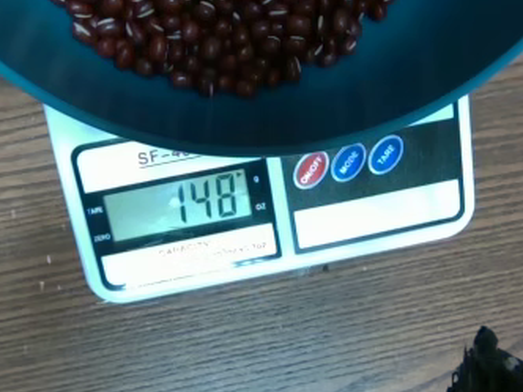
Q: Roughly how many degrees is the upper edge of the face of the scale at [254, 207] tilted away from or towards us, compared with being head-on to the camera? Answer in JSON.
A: {"direction": "towards", "degrees": 15}
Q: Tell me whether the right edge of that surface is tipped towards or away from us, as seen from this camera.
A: away
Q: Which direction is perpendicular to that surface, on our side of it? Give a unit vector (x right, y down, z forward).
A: (0.15, 0.24, -0.96)
